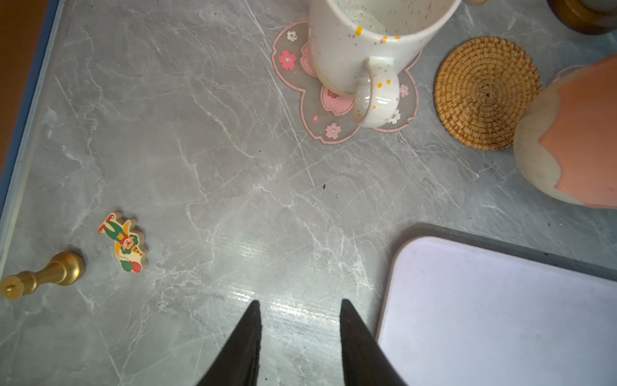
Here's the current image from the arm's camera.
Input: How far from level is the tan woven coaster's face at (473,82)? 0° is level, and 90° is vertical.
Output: 0 degrees
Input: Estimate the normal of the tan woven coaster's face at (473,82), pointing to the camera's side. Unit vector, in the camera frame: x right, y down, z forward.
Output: (0.05, 0.00, -1.00)
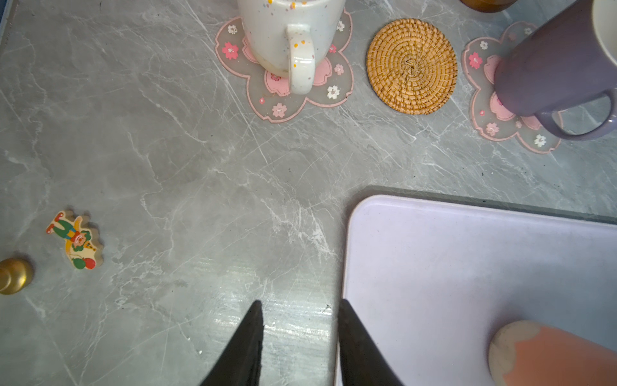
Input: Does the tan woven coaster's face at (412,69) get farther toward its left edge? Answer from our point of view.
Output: No
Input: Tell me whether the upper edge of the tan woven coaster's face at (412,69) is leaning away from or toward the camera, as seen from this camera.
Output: Away
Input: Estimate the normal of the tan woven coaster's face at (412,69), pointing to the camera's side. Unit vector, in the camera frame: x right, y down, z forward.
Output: (0.12, -0.07, -0.99)
